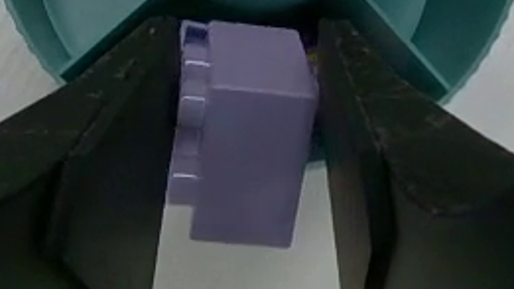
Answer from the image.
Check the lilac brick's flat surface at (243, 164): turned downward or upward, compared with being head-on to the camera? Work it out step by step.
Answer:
Normal (right, down, forward): [0.05, 0.52, -0.85]
Result: Downward.
